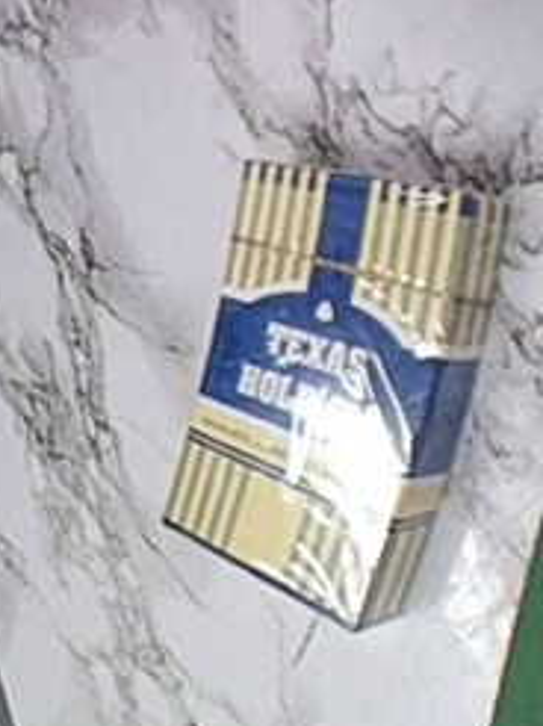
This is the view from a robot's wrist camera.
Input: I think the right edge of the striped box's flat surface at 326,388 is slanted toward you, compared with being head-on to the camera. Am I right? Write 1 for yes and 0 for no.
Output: 1
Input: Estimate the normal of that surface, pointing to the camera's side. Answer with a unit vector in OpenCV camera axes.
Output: [-0.60, -0.02, -0.80]
